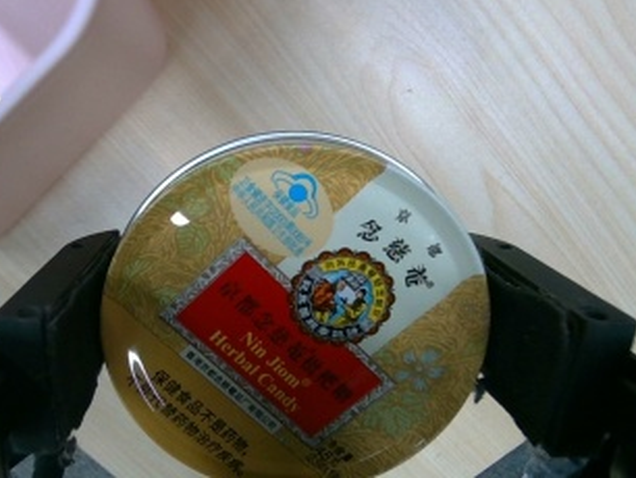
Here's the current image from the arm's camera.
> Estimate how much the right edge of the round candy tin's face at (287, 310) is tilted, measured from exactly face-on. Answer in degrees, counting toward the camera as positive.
-4
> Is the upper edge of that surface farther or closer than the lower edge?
Closer
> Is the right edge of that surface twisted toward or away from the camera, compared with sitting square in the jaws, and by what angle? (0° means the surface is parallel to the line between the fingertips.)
2° toward the camera
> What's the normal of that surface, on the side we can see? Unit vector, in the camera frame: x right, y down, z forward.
(0.13, 0.23, -0.96)
